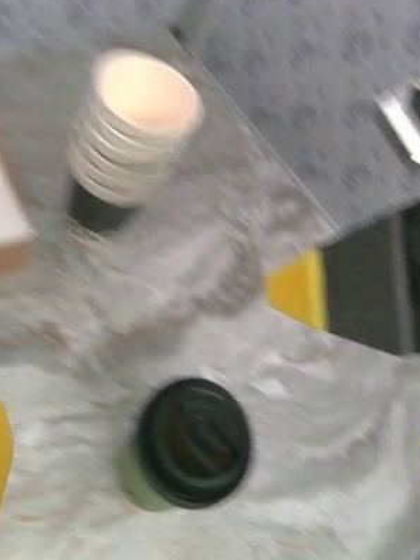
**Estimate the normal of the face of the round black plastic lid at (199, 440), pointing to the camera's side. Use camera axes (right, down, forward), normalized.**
x=0.40, y=-0.46, z=-0.79

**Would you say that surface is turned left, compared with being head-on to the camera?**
No

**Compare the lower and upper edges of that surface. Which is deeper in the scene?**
Upper

